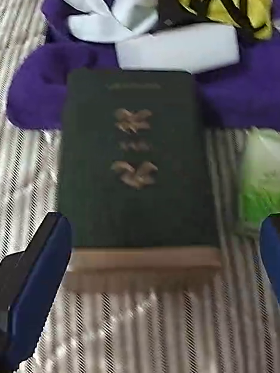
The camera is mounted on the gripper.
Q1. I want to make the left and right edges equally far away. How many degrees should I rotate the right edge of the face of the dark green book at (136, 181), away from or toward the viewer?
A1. turn it toward the viewer by 2°

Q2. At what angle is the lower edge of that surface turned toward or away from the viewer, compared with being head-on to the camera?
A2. toward by 26°

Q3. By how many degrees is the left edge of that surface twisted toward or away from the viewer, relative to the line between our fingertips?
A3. toward by 5°

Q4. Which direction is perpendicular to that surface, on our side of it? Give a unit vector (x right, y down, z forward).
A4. x=0.04, y=-0.43, z=-0.90

